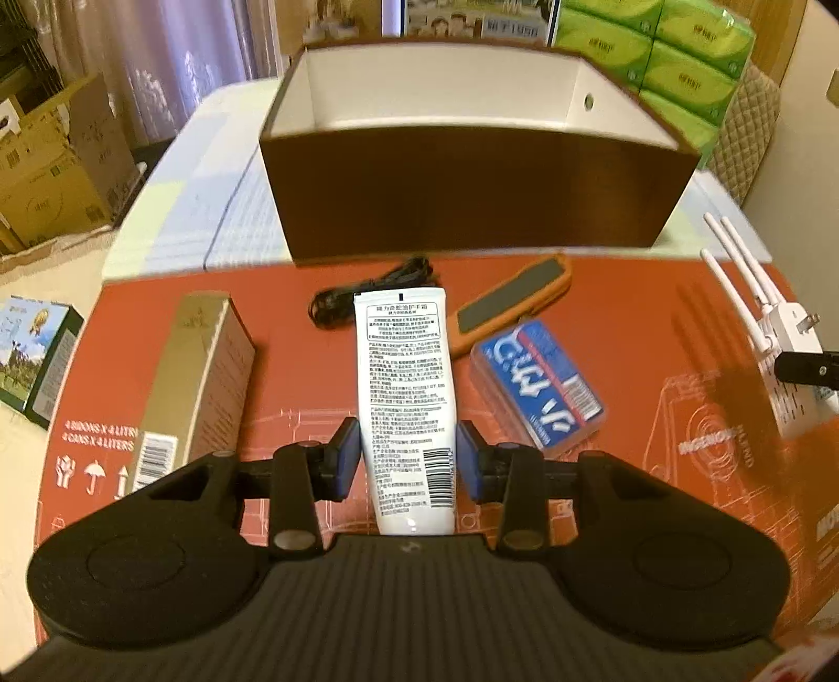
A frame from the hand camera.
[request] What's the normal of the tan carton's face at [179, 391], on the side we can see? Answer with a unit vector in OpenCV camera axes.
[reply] [0.07, -0.55, -0.83]
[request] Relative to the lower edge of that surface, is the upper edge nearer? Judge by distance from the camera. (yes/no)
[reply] No.
